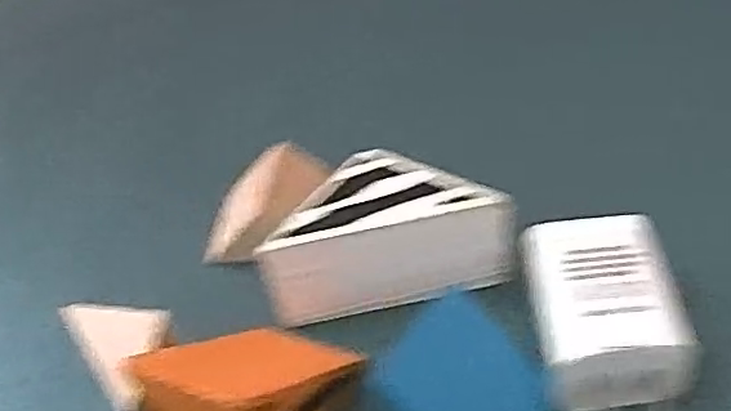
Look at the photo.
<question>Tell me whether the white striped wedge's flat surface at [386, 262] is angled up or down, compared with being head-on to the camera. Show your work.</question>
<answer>Normal (right, down, forward): (0.16, 0.61, -0.77)
Result: Down</answer>
